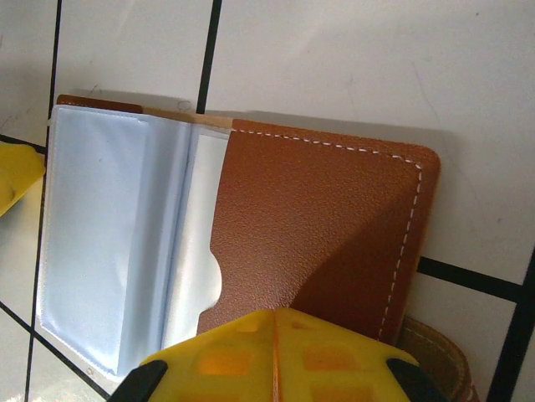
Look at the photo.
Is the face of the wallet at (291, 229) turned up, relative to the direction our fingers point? Yes
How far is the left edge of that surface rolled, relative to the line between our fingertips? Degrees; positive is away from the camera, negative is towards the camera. 32
